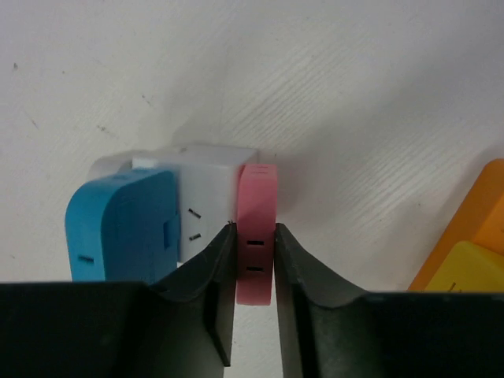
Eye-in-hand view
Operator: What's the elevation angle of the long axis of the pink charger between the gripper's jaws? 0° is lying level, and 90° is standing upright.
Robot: 5 deg
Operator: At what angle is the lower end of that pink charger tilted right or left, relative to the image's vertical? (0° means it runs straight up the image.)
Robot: left by 2 deg
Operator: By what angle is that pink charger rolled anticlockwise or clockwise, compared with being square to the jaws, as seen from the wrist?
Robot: clockwise by 2 deg
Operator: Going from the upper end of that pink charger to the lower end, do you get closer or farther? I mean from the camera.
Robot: farther
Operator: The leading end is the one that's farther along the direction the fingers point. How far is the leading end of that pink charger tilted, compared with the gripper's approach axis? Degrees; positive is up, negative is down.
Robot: 48
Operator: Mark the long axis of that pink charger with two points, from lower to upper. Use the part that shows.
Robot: (254, 305) and (258, 164)
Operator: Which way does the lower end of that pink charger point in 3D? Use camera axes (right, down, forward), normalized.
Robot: (-0.03, 0.99, 0.14)
